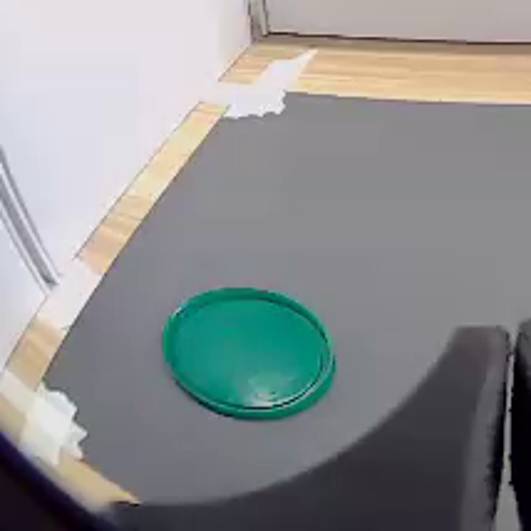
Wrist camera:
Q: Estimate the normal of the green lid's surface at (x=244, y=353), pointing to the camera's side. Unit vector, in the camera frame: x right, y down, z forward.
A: [-0.21, -0.72, -0.66]
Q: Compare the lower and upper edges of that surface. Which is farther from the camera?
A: Upper.
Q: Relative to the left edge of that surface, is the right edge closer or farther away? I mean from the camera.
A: Closer.
